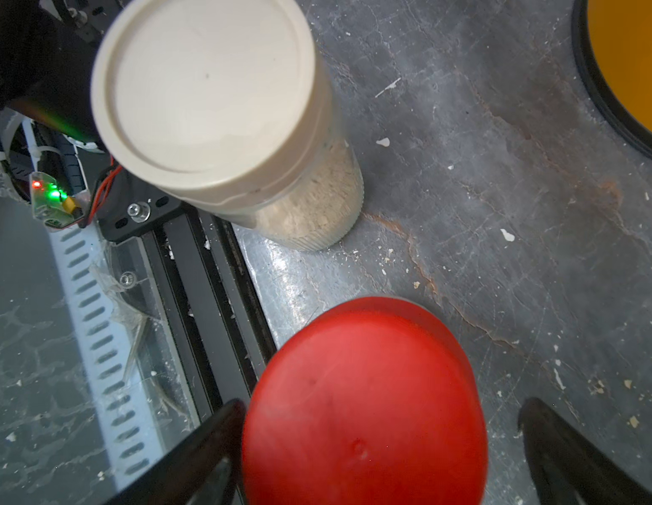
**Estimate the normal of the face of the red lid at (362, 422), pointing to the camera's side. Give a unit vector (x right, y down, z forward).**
[-0.26, -0.14, -0.96]

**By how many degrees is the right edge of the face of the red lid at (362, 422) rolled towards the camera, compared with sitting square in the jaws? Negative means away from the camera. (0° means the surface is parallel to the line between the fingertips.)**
3

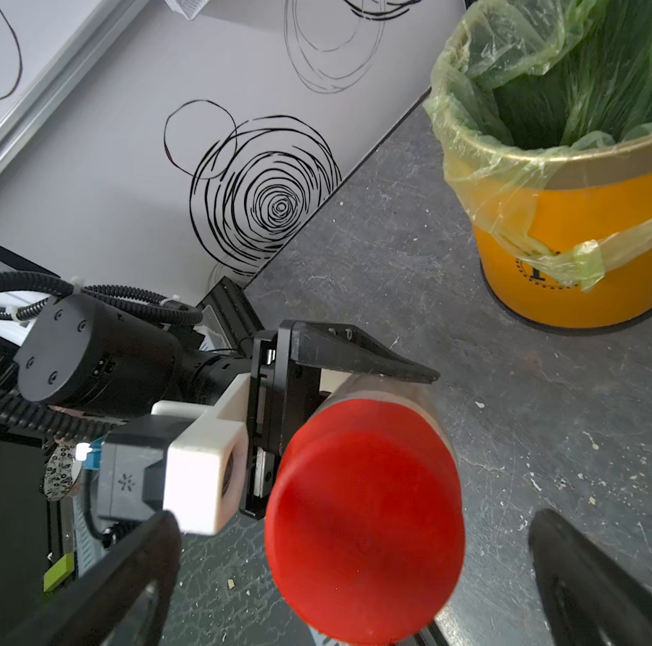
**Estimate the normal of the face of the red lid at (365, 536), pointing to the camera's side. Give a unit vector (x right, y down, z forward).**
[-0.10, 0.00, -1.00]

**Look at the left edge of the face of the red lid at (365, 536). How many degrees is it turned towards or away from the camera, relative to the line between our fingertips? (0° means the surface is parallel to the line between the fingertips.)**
0 degrees

